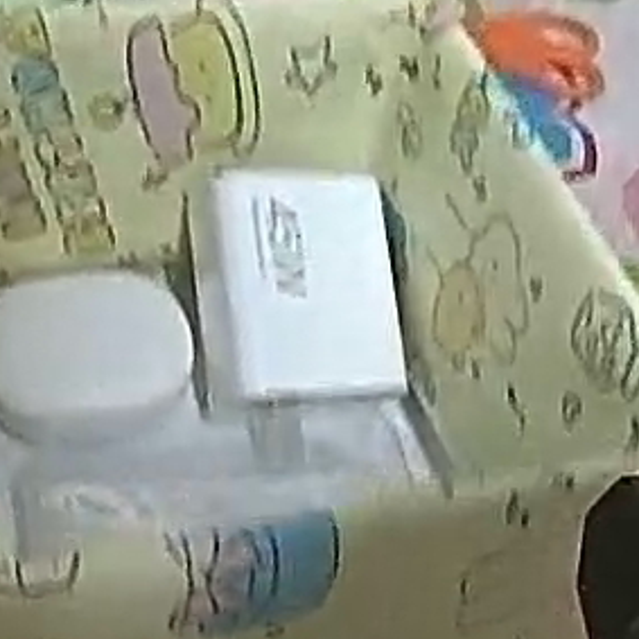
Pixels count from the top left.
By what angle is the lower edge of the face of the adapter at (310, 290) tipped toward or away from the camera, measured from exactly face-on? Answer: 14° toward the camera
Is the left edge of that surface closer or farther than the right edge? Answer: Closer
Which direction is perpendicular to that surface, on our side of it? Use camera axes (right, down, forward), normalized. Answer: x=0.36, y=-0.21, z=-0.91
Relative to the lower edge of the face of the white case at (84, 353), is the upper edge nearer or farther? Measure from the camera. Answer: Farther
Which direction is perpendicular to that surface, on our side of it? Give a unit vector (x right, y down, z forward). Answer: x=0.14, y=-0.60, z=-0.79
